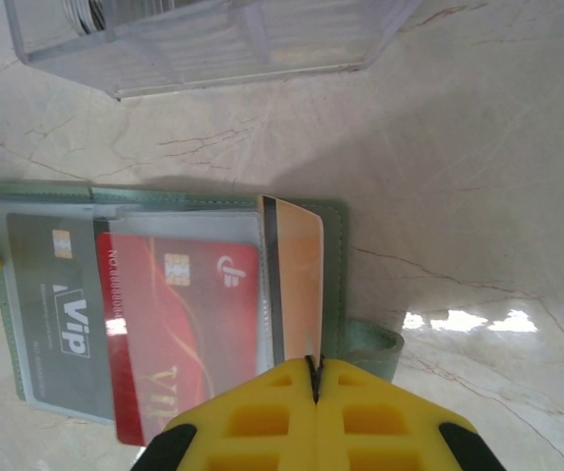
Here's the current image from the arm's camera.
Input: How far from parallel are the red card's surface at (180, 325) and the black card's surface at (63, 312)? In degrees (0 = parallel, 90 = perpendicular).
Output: 3°
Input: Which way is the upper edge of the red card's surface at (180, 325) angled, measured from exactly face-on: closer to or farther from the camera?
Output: closer
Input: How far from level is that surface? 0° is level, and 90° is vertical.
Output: 3°
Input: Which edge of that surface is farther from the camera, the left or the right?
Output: left
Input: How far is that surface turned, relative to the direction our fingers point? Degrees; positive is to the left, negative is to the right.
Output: 15
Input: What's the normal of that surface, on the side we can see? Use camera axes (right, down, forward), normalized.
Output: (-0.32, 0.20, -0.93)
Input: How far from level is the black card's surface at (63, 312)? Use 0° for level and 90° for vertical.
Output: 3°
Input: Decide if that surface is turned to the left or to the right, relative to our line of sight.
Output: left
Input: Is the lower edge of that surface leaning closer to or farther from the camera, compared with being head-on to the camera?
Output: farther
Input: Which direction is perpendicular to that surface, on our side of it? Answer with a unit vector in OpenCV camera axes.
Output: (-0.37, 0.20, -0.91)
